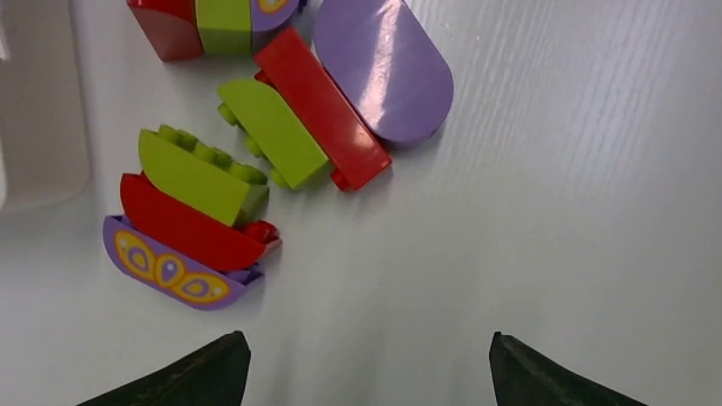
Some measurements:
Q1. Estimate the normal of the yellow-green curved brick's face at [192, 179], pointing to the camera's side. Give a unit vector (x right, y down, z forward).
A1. x=-0.05, y=0.04, z=-1.00

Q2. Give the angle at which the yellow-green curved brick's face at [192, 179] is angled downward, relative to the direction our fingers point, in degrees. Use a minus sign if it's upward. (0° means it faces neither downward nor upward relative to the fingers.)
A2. -37

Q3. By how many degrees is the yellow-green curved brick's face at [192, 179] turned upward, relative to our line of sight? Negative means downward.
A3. 0

